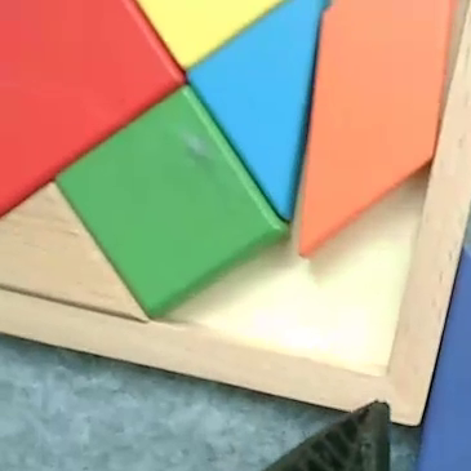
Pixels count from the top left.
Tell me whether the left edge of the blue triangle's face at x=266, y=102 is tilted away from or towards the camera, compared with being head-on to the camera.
Away from the camera.
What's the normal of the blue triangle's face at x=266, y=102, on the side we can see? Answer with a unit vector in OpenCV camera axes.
(-0.33, 0.00, -0.94)
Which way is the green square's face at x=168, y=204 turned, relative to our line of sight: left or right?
Left.
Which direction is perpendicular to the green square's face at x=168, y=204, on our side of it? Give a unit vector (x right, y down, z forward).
(-0.38, 0.01, -0.92)
